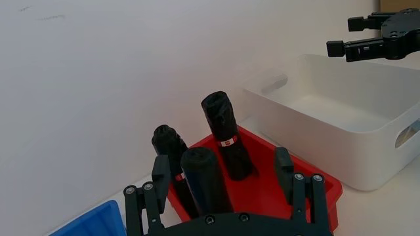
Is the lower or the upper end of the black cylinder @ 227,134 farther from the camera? The lower end.
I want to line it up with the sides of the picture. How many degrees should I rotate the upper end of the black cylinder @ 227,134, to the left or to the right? Turn it to the right by 20°.
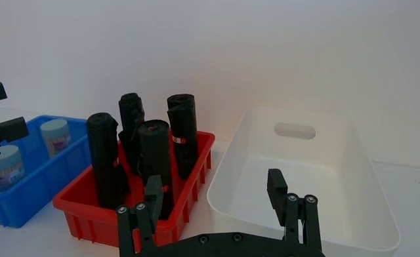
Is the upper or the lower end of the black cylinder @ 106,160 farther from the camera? The lower end.
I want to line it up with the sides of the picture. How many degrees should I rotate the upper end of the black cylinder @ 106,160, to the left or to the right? Turn it to the right by 10°.
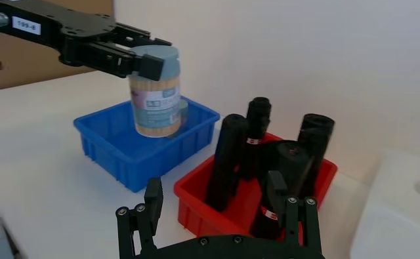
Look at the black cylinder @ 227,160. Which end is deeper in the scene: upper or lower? The lower end.
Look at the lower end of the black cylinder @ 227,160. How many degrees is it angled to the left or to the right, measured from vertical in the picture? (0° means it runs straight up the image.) To the left by 13°.
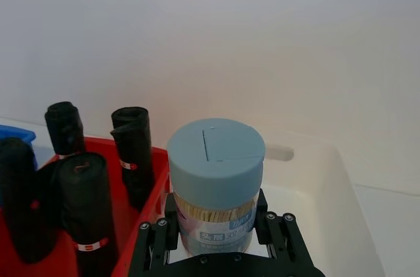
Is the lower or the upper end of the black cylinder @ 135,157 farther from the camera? The lower end.
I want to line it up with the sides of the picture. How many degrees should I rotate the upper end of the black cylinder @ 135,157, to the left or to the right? Turn it to the right by 8°.
